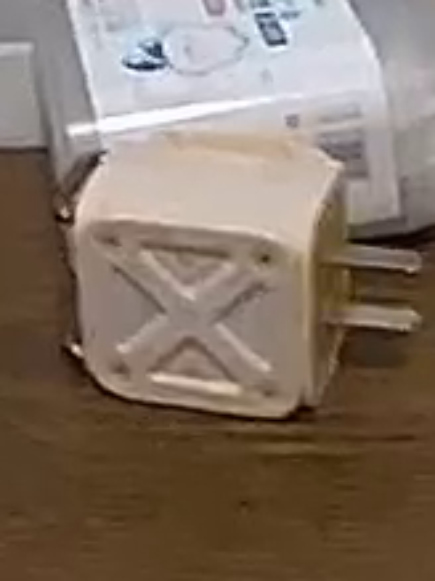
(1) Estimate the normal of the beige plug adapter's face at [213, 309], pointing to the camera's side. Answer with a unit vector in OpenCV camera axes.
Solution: (-0.27, 0.52, -0.81)
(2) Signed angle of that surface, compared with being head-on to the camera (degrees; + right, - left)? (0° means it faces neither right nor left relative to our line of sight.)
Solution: -19
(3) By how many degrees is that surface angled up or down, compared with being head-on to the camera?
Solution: 33 degrees down.
